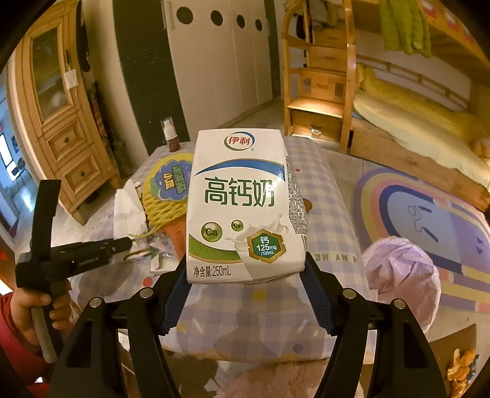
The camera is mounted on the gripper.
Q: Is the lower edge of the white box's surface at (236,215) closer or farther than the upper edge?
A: Closer.
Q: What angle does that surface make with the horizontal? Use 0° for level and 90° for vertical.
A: 25 deg.
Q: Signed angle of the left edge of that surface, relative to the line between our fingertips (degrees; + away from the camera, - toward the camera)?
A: -2
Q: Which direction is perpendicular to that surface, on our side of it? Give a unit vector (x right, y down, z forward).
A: [0.03, -0.42, -0.90]
